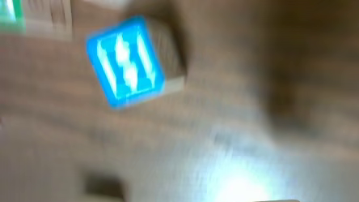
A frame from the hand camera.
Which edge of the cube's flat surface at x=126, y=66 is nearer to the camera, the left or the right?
Right.
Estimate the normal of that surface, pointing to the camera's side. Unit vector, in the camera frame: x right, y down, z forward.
(-0.35, 0.15, -0.93)
